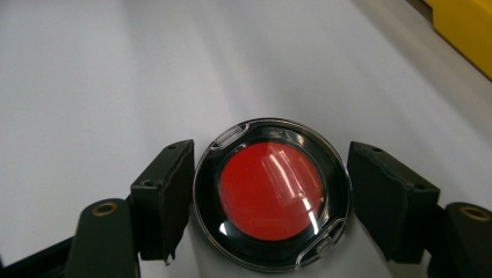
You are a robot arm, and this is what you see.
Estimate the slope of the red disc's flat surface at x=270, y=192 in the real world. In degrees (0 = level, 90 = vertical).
2 degrees
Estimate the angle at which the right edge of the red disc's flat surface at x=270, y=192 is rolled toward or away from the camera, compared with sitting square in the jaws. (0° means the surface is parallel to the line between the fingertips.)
toward the camera by 2 degrees
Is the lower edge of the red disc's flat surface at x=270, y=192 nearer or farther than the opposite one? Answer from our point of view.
nearer
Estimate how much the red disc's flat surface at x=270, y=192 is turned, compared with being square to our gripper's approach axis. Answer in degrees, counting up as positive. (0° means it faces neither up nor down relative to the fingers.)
43
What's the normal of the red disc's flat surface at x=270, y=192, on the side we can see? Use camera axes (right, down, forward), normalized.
(-0.02, -0.44, -0.90)
